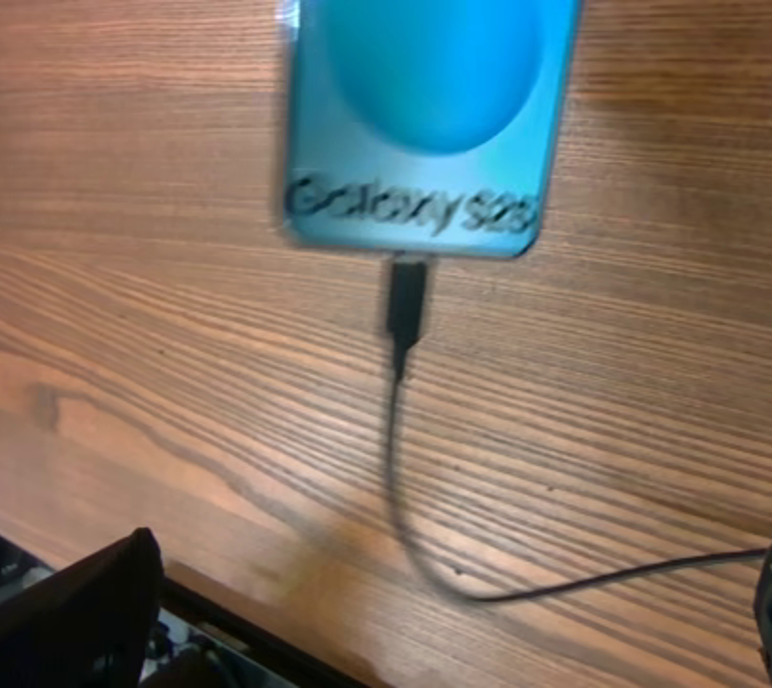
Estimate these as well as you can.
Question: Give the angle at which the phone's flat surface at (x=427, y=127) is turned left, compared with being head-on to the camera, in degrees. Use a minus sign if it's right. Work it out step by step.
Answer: Normal (right, down, forward): x=0.10, y=0.40, z=-0.91
Result: -9

